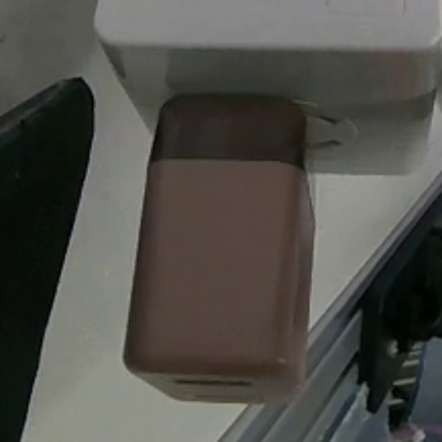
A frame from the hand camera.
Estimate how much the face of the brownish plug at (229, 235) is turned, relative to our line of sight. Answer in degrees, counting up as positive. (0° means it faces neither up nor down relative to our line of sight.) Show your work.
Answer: Normal (right, down, forward): x=-0.13, y=-0.25, z=-0.96
Result: 14
